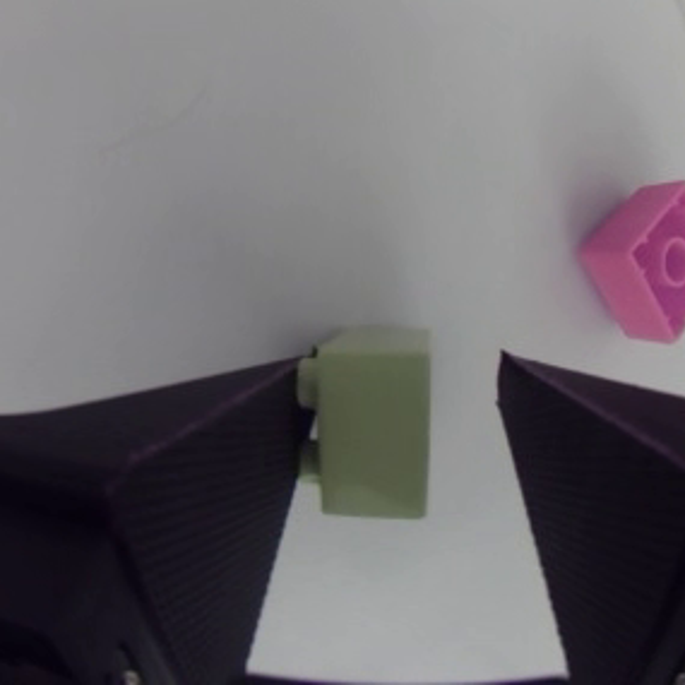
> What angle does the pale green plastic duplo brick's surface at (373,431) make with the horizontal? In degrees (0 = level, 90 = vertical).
18 deg
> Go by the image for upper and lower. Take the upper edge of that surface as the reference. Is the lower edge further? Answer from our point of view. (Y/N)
Y
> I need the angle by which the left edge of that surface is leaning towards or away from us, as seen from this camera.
0 deg
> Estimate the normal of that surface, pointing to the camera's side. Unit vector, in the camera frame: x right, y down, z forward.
(-0.05, 0.20, -0.98)
